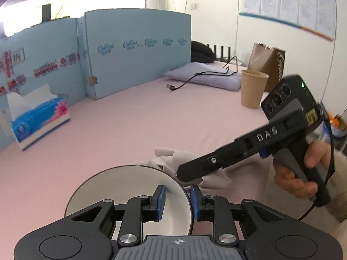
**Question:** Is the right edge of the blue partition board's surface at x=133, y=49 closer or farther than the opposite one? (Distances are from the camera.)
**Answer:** Farther.

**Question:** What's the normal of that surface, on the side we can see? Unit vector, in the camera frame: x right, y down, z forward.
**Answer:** x=0.75, y=0.33, z=-0.57

